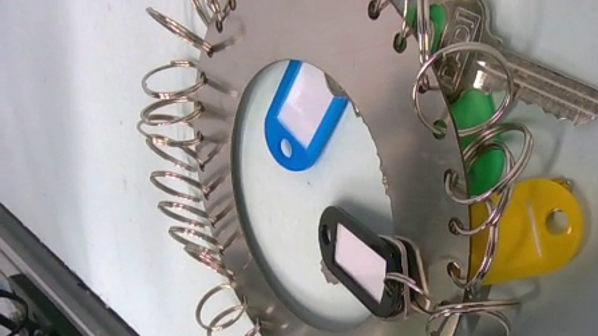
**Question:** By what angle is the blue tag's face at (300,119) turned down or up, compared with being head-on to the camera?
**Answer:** 3 degrees down

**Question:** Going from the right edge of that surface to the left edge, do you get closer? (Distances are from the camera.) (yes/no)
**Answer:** no

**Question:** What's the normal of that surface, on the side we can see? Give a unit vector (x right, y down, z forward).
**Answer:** [-0.73, 0.10, -0.67]

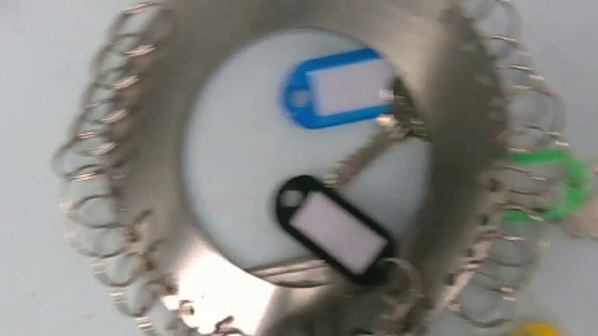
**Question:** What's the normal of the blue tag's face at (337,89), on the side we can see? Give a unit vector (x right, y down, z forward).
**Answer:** [-0.04, -0.16, -0.99]

